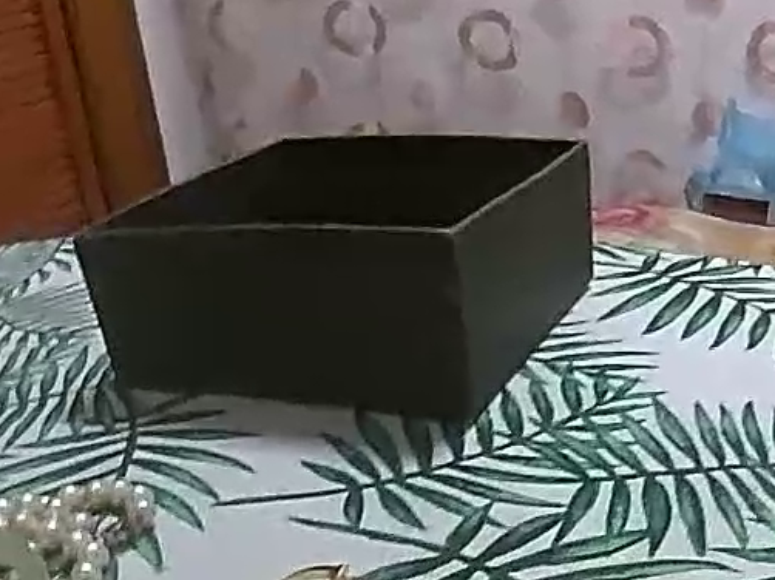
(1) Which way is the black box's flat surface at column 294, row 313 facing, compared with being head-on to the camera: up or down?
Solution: down
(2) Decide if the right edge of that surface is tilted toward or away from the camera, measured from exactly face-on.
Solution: toward
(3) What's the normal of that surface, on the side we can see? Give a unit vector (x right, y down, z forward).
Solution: [-0.43, 0.37, -0.82]
